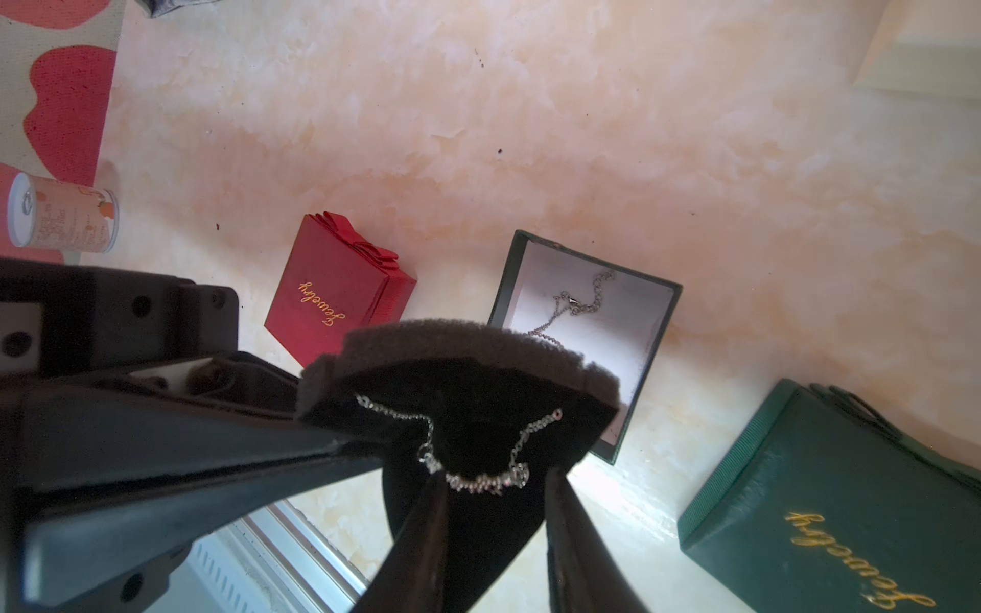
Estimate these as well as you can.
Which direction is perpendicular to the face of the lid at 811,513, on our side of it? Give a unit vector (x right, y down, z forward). x=-0.46, y=-0.03, z=-0.89
